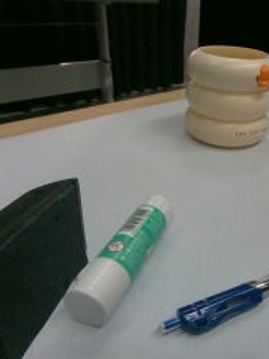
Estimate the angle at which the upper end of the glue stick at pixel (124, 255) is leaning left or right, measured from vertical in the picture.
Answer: 36° right
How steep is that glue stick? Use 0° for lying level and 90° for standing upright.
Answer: 2°
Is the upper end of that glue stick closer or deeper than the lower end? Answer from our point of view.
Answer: deeper
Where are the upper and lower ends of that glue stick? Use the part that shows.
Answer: (165, 199) and (78, 320)
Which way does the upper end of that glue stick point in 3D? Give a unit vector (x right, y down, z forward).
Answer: x=0.45, y=-0.49, z=0.75
